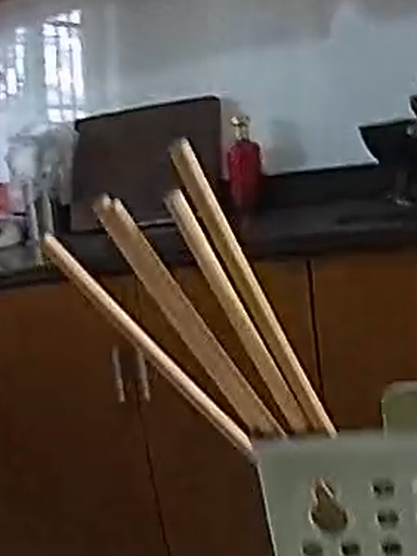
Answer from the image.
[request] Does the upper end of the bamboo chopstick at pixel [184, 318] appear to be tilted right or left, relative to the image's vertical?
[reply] Left.
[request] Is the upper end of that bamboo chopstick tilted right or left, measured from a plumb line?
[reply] Left.
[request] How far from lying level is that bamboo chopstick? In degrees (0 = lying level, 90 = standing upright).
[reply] 60 deg.
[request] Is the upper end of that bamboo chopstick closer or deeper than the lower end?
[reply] Closer.
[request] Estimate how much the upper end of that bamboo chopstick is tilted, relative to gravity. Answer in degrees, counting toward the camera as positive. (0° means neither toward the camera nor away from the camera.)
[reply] 14
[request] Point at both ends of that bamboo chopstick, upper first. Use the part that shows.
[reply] [100, 198] and [272, 437]
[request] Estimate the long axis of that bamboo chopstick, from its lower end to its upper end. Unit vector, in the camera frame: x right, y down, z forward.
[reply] [-0.55, -0.77, -0.32]
